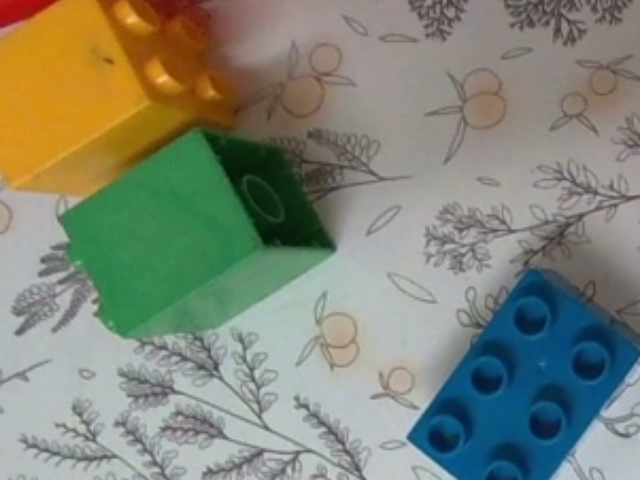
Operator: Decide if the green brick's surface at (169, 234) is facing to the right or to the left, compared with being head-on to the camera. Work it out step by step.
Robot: Normal (right, down, forward): [-0.49, -0.04, -0.87]
Result: To the left.
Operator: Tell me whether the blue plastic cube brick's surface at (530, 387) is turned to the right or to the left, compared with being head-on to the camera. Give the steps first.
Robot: Normal (right, down, forward): [-0.48, -0.06, -0.88]
Result: To the left.
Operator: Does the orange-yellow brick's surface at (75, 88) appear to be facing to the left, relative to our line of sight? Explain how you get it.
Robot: Normal (right, down, forward): [-0.47, -0.02, -0.88]
Result: Yes.
